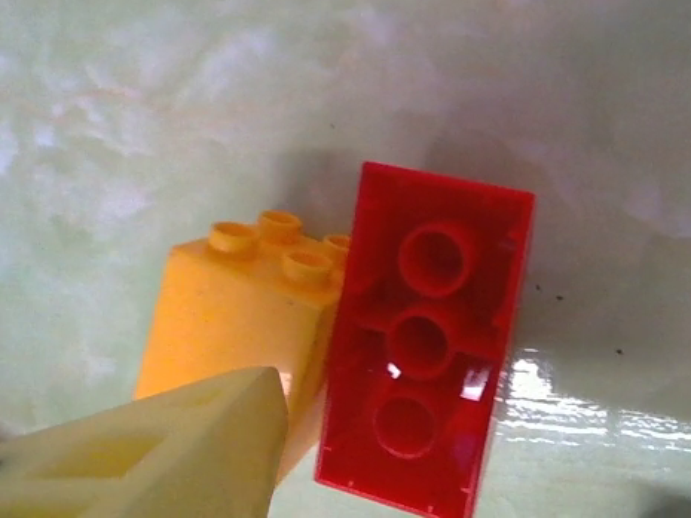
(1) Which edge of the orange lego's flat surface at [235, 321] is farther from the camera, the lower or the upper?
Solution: lower
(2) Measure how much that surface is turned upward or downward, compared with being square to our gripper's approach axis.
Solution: up by 22 deg
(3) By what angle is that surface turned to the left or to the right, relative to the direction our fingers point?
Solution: left by 10 deg
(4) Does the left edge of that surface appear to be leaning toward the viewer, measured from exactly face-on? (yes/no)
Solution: no
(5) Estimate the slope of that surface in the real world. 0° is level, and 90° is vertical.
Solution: 2 deg
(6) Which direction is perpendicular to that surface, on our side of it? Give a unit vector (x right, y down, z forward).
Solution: [-0.38, 0.21, -0.90]
